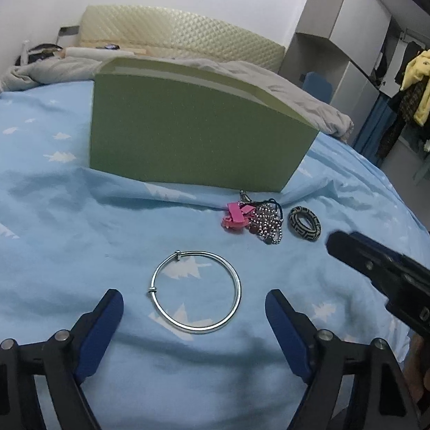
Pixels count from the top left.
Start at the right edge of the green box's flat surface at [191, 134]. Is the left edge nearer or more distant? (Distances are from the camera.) Nearer.
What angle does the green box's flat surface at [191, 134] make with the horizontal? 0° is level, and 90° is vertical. 88°.
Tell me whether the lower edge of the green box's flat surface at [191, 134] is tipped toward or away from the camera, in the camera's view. Away.
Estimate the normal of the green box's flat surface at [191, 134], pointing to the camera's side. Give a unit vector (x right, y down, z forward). x=0.29, y=0.69, z=-0.66
